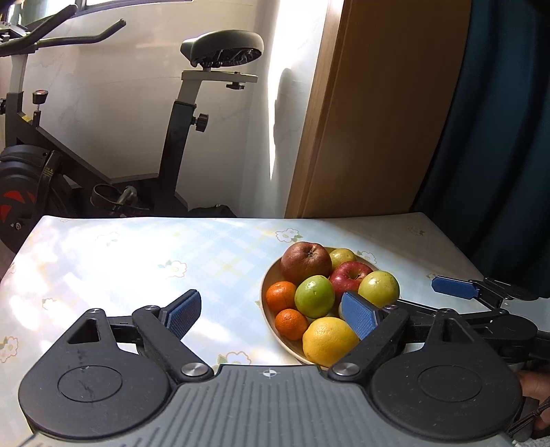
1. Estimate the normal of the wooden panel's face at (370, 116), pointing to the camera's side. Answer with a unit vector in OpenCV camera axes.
[0.24, 0.60, -0.76]
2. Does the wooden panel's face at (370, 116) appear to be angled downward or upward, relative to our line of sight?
Downward
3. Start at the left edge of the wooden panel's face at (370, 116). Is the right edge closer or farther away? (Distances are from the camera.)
Farther away
